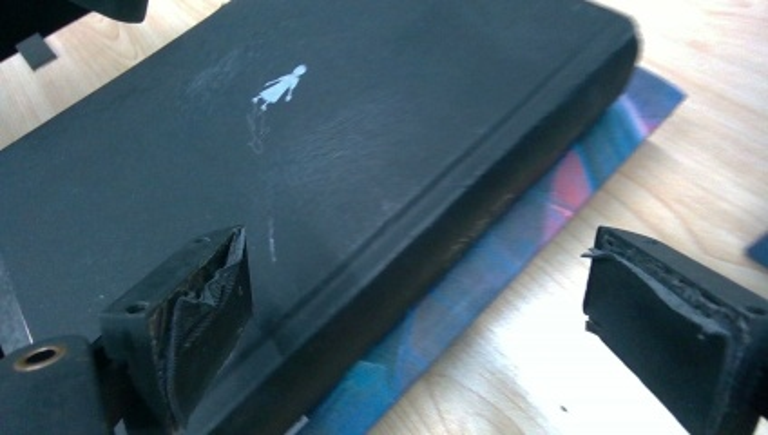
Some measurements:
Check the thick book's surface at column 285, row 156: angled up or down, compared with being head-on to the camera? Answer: up
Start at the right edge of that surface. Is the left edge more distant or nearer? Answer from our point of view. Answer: more distant
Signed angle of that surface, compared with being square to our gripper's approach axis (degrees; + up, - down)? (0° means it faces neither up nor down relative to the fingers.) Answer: 44
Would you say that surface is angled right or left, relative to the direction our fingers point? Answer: left
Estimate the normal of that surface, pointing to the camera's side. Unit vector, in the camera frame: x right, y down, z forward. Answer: [-0.16, -0.44, -0.88]
